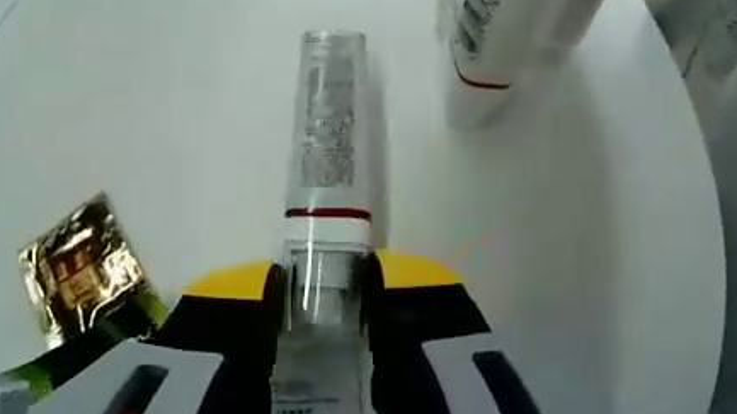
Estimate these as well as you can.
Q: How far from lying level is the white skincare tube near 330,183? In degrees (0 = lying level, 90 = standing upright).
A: 1°
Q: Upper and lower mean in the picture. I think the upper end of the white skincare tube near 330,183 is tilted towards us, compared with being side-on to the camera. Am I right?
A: Nope
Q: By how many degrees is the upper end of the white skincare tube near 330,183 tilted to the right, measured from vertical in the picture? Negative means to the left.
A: 2
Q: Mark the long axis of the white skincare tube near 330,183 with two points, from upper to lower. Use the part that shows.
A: 332,32 and 324,332
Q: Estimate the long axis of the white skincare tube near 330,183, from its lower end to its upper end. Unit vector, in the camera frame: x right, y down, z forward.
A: (-0.03, -0.95, 0.32)
